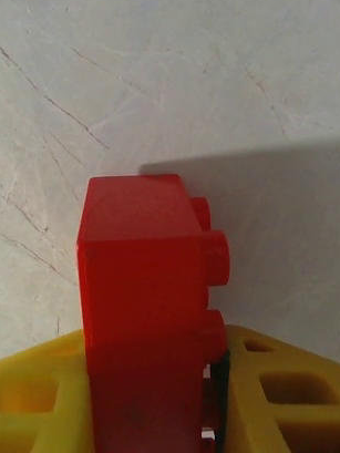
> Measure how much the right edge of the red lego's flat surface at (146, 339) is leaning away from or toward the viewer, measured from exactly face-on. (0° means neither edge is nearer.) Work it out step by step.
Normal (right, down, forward): [0.10, 0.39, -0.91]
Result: 4 degrees away from the viewer.
